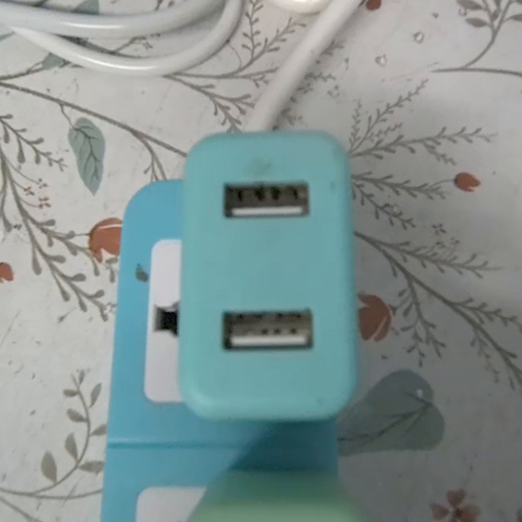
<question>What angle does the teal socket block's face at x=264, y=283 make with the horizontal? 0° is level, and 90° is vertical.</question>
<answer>1°</answer>
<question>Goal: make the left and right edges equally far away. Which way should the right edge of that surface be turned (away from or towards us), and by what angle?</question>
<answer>turn it away from us by 3°</answer>
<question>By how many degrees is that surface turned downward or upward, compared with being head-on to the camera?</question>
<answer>up by 12°</answer>
